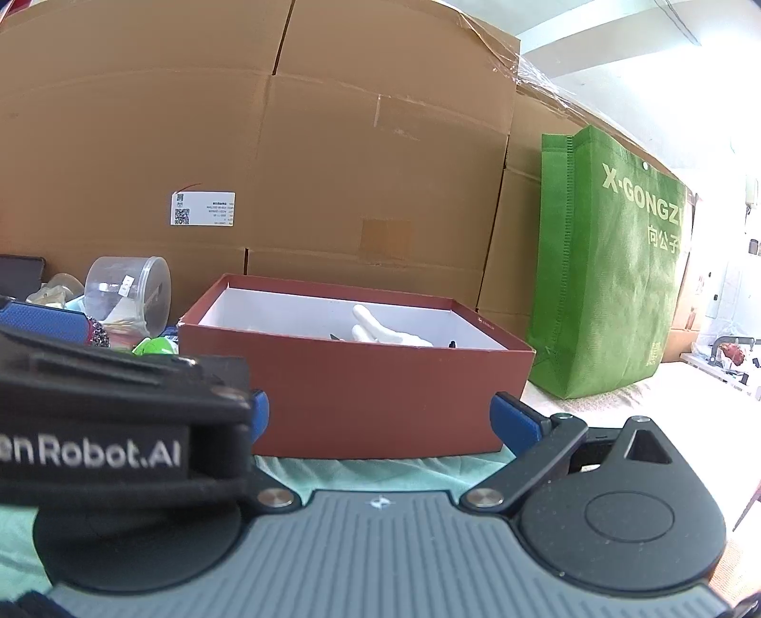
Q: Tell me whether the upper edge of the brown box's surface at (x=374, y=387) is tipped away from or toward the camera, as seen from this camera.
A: toward the camera
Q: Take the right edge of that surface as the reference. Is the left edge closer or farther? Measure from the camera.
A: closer
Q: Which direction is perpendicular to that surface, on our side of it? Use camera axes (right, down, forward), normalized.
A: [0.22, 0.31, -0.92]
